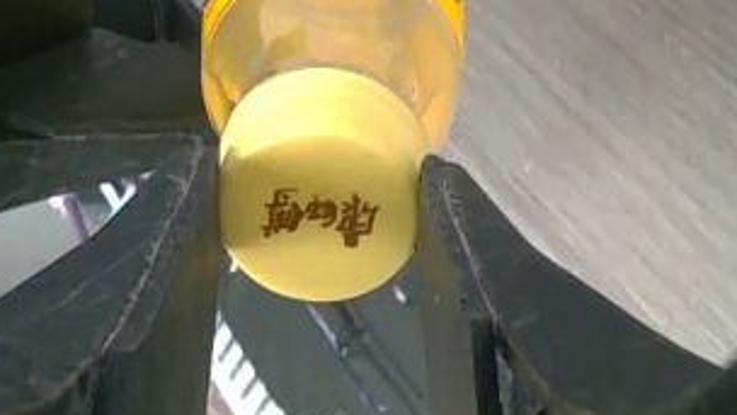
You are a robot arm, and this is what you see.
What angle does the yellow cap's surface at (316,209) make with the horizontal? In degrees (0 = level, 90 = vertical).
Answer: 50 degrees
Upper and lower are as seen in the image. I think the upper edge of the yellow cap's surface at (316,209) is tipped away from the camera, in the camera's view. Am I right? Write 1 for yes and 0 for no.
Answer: 0
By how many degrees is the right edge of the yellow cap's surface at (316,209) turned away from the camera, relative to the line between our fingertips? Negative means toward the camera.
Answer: 1
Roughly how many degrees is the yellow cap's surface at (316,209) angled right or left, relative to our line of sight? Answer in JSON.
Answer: {"direction": "none", "degrees": 0}
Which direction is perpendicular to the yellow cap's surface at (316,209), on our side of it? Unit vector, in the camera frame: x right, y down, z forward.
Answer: [0.04, 0.51, -0.86]
